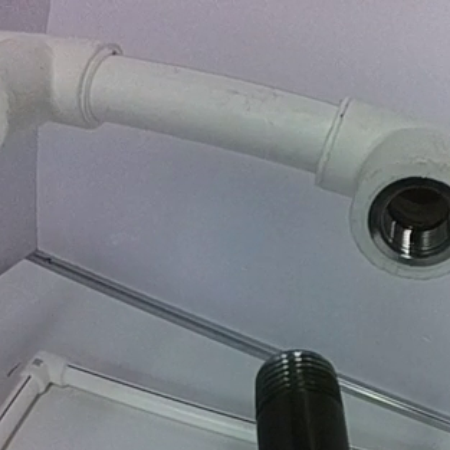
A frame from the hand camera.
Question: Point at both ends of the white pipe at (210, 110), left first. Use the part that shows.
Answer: (90, 85) and (327, 142)

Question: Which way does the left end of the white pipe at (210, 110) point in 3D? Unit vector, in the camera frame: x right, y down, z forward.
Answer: x=-0.95, y=-0.28, z=0.15

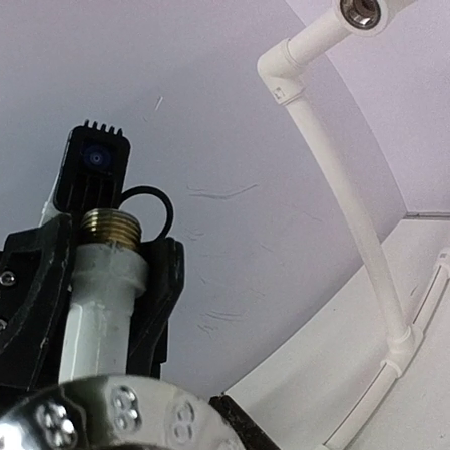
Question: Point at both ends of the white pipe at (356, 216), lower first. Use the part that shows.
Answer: (400, 341) and (293, 100)

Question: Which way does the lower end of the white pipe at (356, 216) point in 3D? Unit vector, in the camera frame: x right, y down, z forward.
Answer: x=0.52, y=0.81, z=0.26

